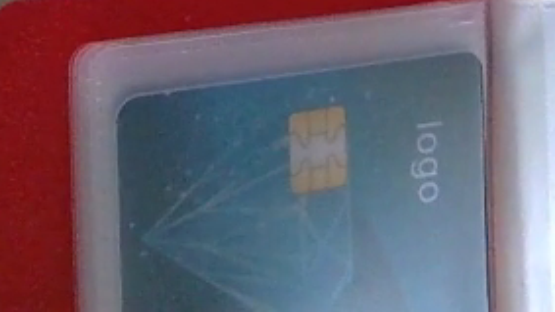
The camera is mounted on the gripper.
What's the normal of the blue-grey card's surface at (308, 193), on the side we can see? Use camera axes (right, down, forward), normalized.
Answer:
x=0.27, y=0.32, z=-0.91
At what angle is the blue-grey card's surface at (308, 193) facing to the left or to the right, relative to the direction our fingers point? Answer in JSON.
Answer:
{"direction": "right", "degrees": 19}
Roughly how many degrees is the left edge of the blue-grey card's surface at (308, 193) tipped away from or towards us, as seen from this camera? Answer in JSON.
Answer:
{"direction": "towards", "degrees": 19}
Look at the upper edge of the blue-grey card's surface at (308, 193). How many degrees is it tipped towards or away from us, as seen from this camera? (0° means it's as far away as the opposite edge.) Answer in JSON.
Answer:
{"direction": "towards", "degrees": 22}
